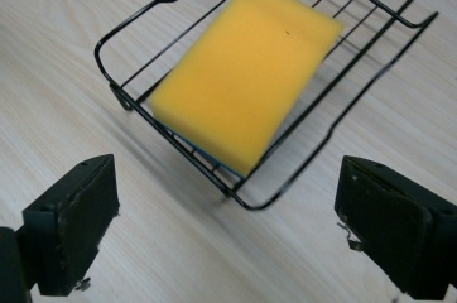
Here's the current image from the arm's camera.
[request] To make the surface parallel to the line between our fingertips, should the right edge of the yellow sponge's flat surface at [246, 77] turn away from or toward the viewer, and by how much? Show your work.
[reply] Normal (right, down, forward): [0.09, -0.30, -0.95]
Line between the fingertips: [0.99, 0.01, 0.10]
Result: turn it 1° away from the viewer
